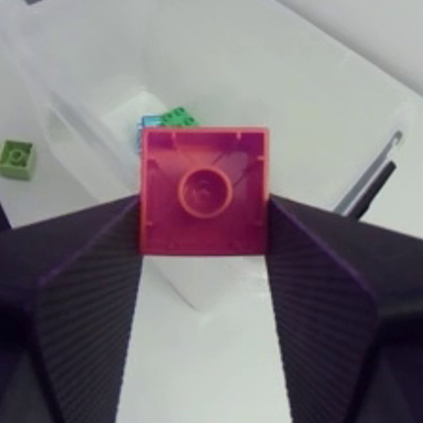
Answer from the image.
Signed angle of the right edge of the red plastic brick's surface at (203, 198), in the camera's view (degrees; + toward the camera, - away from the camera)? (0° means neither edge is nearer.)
0
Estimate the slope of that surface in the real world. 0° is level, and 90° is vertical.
30°
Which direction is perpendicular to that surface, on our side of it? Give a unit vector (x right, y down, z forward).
x=0.02, y=0.01, z=-1.00
